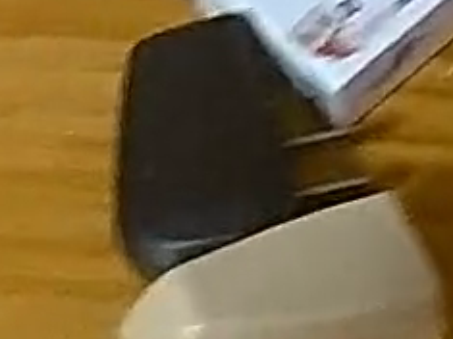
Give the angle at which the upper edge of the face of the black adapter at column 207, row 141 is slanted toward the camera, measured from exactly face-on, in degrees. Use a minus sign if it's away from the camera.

-32

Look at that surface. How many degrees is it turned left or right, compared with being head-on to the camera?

Left by 12 degrees

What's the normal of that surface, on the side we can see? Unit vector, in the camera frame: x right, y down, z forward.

(-0.16, -0.50, -0.85)

